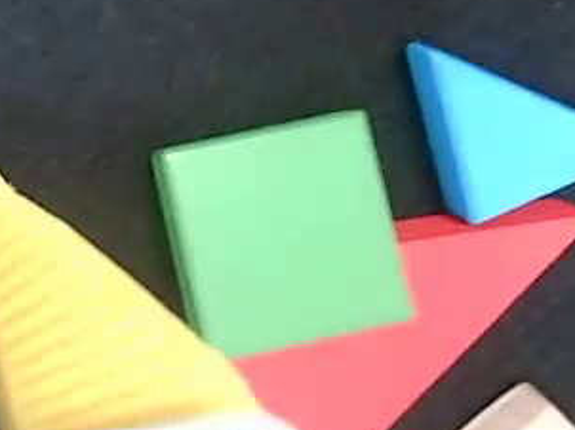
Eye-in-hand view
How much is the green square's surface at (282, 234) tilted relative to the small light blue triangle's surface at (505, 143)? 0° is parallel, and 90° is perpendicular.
13°
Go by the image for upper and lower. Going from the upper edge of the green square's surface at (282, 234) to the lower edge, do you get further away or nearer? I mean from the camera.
Further away
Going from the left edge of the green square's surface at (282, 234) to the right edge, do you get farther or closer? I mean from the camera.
Farther
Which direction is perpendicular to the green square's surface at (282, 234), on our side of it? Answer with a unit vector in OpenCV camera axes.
x=0.41, y=0.16, z=-0.90
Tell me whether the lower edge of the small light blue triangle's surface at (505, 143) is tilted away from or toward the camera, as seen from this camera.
Away
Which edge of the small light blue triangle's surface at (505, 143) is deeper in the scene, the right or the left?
Right
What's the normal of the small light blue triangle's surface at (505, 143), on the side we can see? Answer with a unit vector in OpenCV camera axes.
x=0.42, y=0.37, z=-0.83
